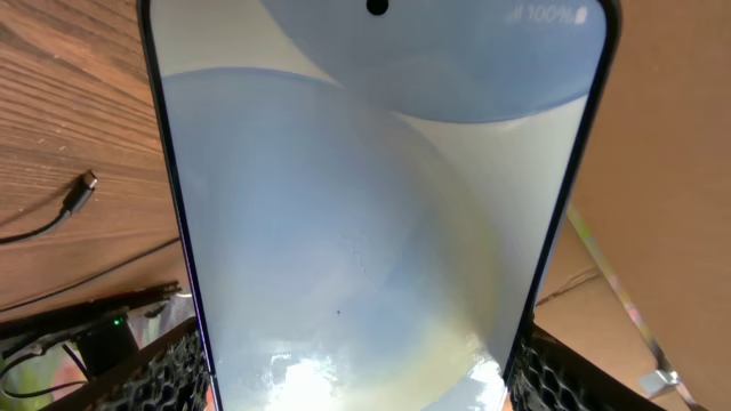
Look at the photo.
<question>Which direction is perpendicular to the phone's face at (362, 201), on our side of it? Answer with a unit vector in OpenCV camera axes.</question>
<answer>(-0.03, 0.41, -0.91)</answer>
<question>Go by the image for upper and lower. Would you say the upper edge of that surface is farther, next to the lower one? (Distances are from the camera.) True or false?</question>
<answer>false</answer>
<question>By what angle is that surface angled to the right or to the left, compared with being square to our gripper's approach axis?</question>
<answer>left by 1 deg</answer>
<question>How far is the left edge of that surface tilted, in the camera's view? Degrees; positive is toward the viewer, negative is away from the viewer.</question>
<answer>-2</answer>
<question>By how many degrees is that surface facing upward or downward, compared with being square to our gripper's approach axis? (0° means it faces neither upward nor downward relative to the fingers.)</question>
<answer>up by 2 deg</answer>
